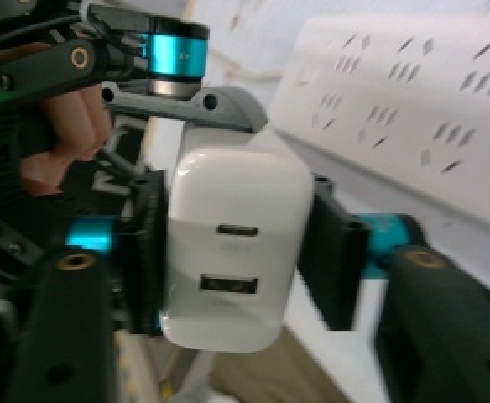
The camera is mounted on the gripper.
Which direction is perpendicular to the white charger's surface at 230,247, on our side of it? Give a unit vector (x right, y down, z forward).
(0.12, 0.33, -0.94)

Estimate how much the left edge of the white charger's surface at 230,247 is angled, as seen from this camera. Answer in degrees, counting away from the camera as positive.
-5

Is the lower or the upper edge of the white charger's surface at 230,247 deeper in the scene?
The lower edge

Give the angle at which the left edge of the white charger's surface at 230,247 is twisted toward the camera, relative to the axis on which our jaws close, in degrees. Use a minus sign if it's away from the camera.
-1

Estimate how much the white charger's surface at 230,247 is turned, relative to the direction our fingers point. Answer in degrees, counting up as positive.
-2

